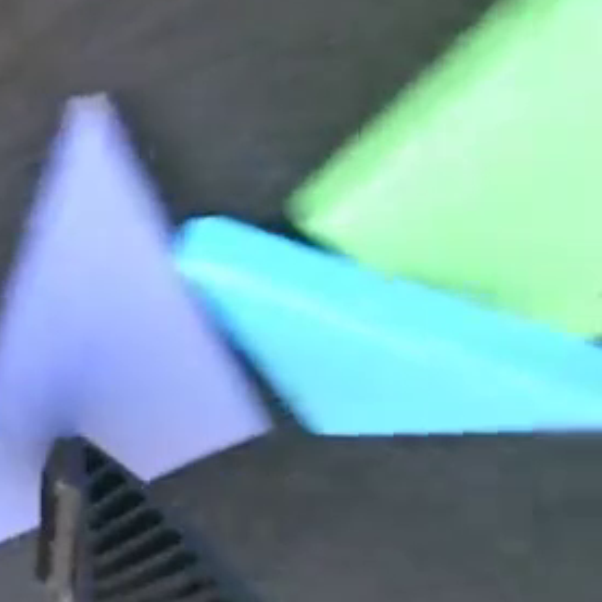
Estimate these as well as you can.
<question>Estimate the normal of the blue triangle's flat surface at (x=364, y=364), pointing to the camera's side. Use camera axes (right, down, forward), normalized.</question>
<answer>[-0.08, 0.71, -0.69]</answer>
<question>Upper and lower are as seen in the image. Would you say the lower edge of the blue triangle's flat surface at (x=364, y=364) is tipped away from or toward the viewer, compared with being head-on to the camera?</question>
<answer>Away</answer>
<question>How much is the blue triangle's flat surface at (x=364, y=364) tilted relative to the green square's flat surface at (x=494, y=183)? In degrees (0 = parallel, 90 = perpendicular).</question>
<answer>24°</answer>
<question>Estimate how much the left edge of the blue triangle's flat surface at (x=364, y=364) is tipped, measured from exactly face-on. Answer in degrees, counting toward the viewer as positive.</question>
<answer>-5</answer>
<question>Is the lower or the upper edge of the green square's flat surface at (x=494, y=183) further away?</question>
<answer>Lower</answer>
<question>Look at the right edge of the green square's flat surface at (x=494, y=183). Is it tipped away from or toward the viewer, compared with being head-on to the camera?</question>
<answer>Away</answer>
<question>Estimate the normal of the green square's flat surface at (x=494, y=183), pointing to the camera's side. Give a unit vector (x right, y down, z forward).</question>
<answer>[0.24, 0.50, -0.83]</answer>
